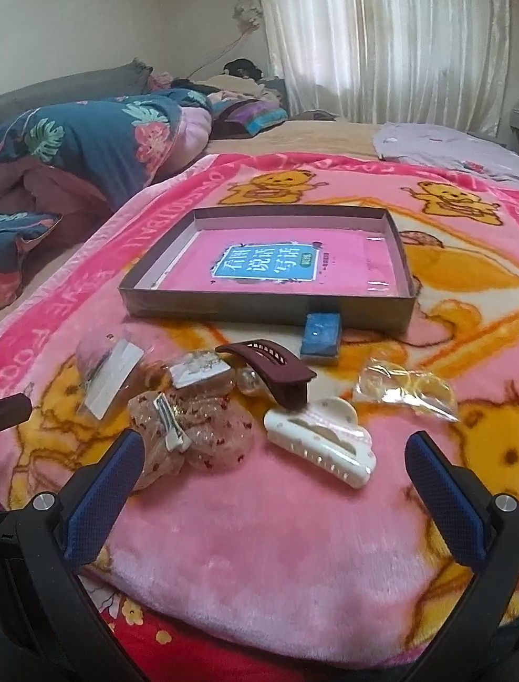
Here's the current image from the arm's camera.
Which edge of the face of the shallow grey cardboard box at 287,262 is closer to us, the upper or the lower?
the lower edge
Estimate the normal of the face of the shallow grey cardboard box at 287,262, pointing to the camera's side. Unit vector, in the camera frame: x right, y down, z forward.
[-0.12, -0.71, -0.69]
